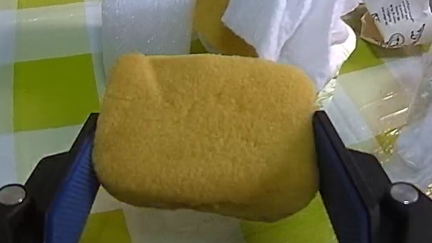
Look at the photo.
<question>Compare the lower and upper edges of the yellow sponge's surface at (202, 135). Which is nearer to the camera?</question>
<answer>the lower edge</answer>
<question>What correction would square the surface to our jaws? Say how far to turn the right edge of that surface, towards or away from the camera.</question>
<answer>turn it 3° towards the camera</answer>
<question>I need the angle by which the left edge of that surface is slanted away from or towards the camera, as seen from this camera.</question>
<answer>4° towards the camera</answer>
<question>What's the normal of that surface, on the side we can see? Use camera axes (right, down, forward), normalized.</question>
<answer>(0.09, -0.34, -0.93)</answer>
